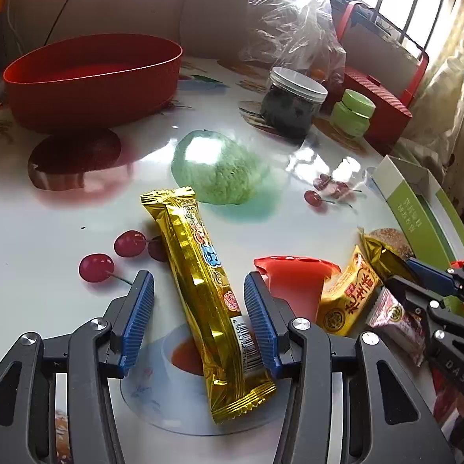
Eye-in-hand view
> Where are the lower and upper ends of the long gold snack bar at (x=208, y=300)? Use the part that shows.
(x=248, y=412) and (x=169, y=185)
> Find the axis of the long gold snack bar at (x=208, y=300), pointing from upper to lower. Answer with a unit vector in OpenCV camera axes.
(0.37, 0.83, -0.42)
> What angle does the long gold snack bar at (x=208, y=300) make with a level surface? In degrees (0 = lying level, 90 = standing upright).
1 degree.
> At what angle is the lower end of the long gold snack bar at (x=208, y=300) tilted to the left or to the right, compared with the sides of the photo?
Right by 19 degrees.
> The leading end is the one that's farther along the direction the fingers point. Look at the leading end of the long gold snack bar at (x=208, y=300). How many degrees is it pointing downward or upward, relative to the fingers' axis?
Up by 42 degrees.
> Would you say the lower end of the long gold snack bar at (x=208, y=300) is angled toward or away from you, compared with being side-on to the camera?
Toward.
